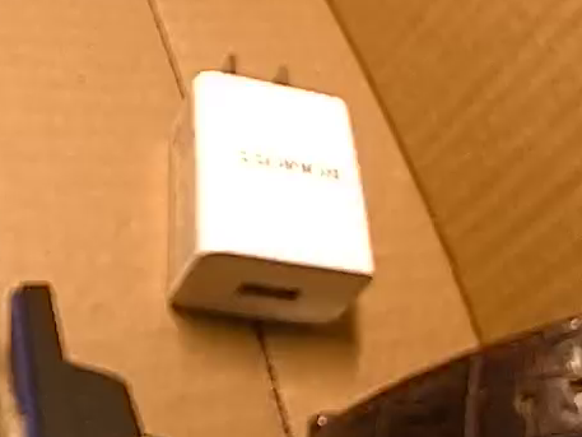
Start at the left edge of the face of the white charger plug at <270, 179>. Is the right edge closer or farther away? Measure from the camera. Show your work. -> Normal (right, down, forward): [0.37, -0.52, -0.77]
Result: farther away
